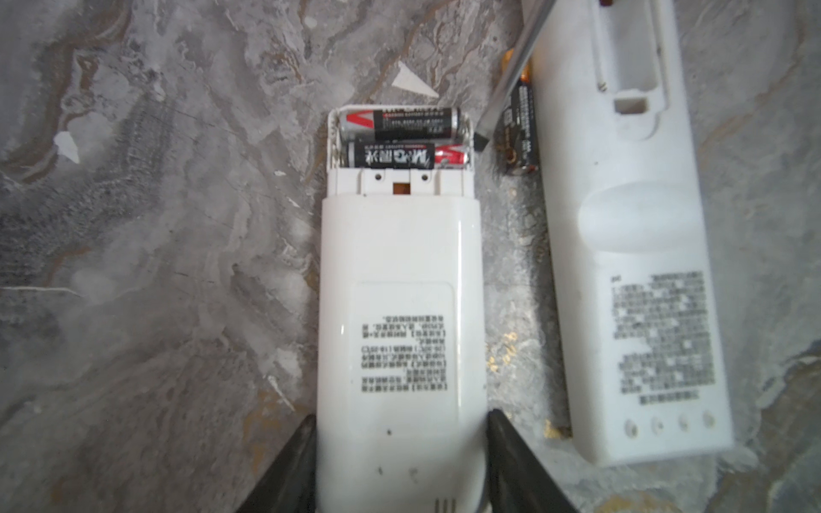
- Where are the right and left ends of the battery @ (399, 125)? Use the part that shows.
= (459, 122) and (340, 128)
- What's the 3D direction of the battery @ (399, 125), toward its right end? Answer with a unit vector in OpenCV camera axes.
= x=1.00, y=-0.04, z=0.03
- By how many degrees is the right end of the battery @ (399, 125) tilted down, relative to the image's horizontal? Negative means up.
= -3
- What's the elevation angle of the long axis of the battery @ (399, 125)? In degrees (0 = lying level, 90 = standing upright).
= 2°
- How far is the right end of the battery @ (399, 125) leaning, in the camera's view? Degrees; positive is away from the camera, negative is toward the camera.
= 1
